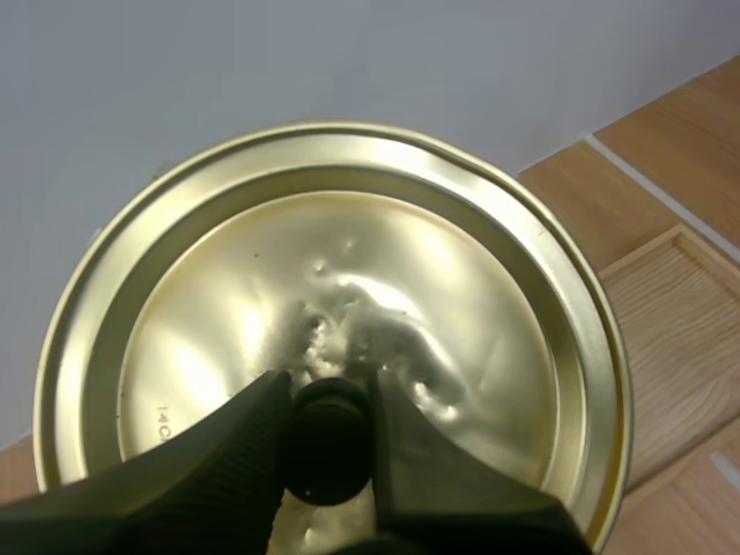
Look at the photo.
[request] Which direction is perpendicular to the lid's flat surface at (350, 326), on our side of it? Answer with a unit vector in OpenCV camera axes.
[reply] [0.00, -0.07, -1.00]
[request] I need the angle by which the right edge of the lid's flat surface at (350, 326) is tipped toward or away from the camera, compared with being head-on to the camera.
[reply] 3 degrees toward.
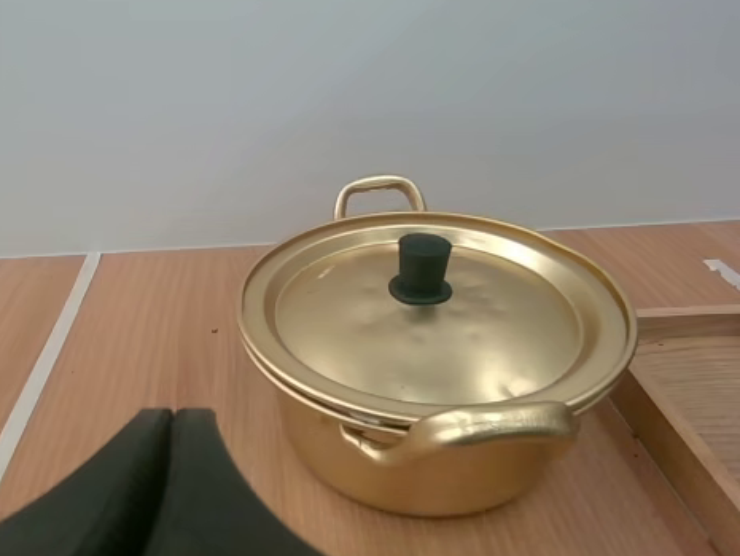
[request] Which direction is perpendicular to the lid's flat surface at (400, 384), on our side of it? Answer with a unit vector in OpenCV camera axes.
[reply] [0.01, -0.86, -0.52]
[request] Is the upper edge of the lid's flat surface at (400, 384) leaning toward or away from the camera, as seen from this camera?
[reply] Away.
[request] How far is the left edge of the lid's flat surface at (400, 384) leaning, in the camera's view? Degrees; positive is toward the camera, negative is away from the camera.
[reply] 5
